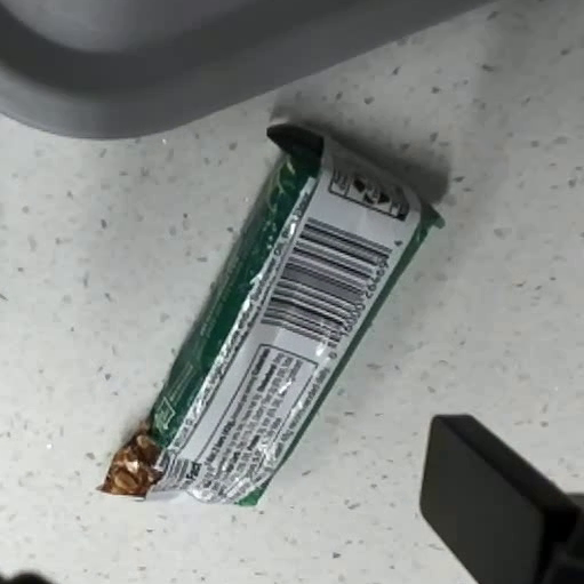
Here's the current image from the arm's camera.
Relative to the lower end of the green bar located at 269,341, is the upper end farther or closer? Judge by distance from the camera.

Closer.

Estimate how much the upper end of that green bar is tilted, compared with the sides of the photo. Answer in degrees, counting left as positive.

-28

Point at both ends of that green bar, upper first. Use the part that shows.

373,149 and 173,520

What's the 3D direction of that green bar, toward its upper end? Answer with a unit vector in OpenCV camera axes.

[0.44, -0.86, -0.27]

